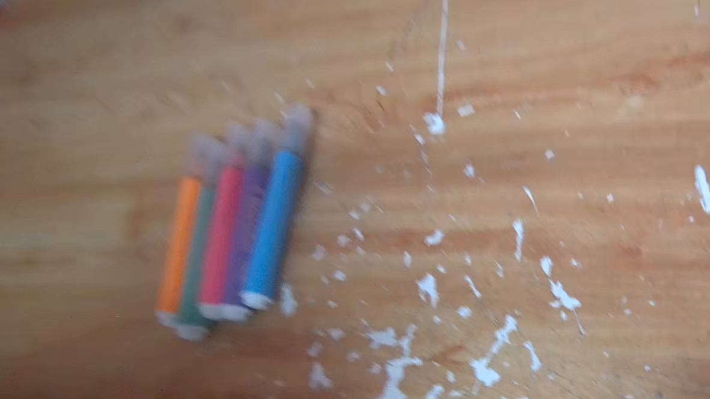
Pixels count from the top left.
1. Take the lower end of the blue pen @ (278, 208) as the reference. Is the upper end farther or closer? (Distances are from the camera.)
Farther.
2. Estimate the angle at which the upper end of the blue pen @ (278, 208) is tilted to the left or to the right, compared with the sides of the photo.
13 degrees right.
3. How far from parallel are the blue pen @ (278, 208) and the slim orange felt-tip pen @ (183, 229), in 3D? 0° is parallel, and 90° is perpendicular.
9 degrees.
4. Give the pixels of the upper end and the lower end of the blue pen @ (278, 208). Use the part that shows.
(302, 105) and (255, 309)
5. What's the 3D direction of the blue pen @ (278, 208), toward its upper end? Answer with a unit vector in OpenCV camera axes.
x=0.21, y=-0.86, z=0.46
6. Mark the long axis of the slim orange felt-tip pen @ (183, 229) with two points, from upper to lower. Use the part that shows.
(203, 134) and (162, 325)
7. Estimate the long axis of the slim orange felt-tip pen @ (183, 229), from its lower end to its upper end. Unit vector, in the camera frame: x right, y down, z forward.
x=0.10, y=-0.82, z=0.57
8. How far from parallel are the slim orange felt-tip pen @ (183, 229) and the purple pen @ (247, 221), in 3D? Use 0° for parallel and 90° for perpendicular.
4 degrees.
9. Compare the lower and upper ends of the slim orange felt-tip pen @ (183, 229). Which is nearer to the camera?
Lower.
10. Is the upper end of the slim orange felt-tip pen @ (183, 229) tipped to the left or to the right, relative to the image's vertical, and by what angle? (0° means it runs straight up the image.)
12 degrees right.
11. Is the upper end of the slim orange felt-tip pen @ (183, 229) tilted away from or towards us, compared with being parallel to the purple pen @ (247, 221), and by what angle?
3 degrees away.
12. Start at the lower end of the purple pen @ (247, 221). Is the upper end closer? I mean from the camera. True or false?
False.
